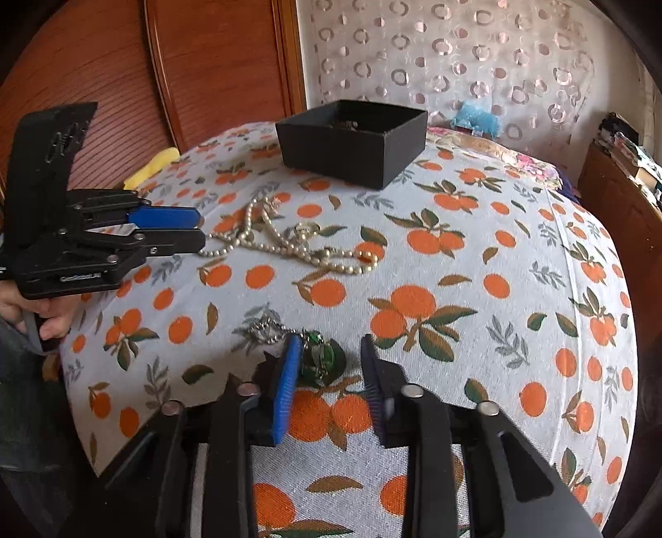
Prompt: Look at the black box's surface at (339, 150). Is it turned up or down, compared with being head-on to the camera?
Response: Down

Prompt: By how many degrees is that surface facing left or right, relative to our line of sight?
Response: Left by 36°

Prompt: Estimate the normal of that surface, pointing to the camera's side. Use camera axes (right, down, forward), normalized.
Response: [-0.57, 0.65, -0.50]

